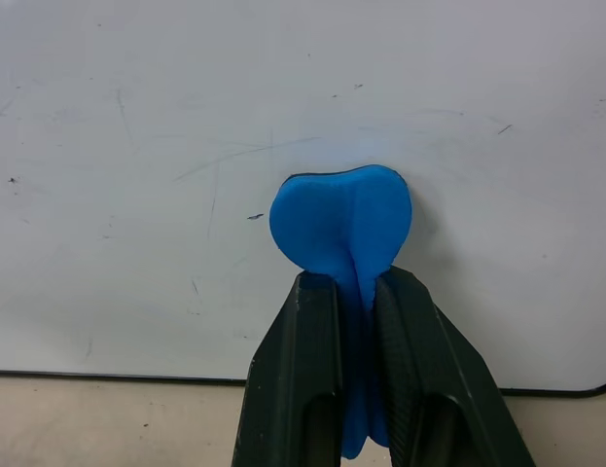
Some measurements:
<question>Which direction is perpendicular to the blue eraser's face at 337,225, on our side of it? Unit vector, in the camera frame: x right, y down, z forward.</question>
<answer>x=0.02, y=0.21, z=-0.98</answer>
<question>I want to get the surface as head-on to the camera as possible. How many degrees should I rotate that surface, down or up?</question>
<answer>Turn it up by 11°</answer>
